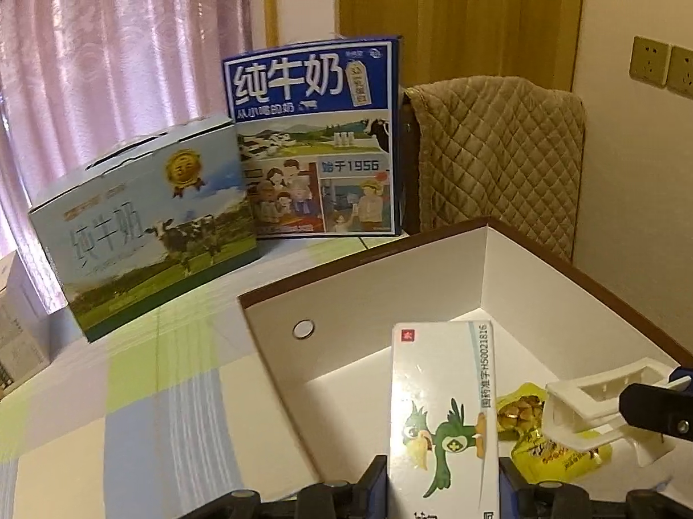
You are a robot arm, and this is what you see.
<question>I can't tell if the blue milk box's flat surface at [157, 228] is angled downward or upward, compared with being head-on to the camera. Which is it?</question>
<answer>down</answer>
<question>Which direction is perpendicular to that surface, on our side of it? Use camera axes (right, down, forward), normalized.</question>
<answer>[0.49, 0.42, -0.76]</answer>
